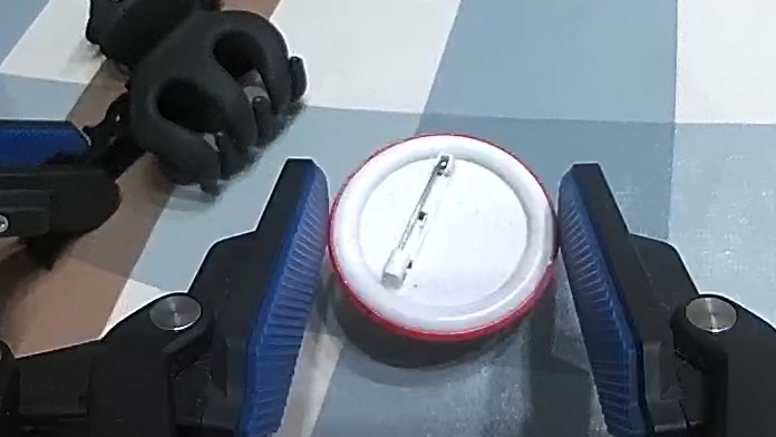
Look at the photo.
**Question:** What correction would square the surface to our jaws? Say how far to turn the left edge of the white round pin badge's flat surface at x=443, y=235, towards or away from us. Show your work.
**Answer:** Normal (right, down, forward): (-0.14, -0.38, -0.92)
Line between the fingertips: (1.00, 0.02, -0.08)
Result: turn it towards us by 4°

